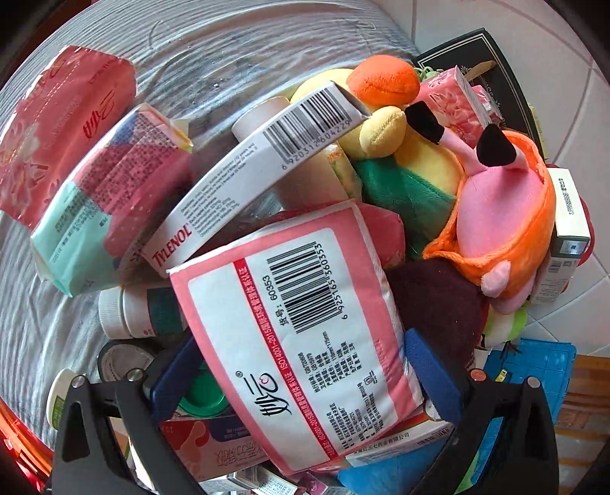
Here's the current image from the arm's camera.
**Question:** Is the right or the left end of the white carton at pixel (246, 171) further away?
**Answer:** the left end

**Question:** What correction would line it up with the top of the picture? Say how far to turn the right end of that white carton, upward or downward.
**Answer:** turn it downward by 40°

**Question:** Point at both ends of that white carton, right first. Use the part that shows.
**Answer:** (356, 94) and (152, 266)

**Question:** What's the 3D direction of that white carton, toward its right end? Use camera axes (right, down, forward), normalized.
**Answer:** x=0.81, y=-0.53, z=-0.27

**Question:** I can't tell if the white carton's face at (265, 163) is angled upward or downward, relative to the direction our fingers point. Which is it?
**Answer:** downward

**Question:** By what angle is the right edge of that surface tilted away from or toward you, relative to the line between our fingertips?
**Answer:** toward me by 3°

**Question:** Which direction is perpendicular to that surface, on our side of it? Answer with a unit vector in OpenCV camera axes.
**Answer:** x=-0.04, y=0.41, z=-0.91

